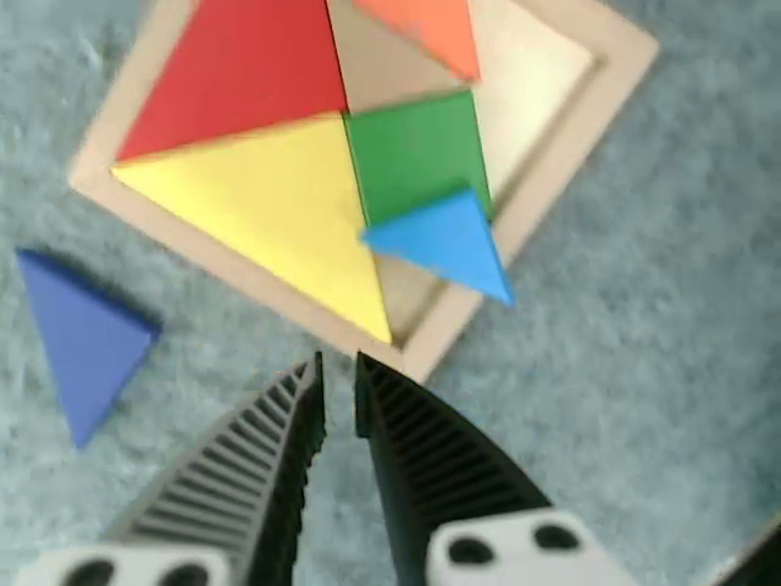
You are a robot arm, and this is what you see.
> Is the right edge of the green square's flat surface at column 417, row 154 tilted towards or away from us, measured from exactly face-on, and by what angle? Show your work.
Normal (right, down, forward): [0.00, 0.18, -0.98]
Result: Away by 3 deg.
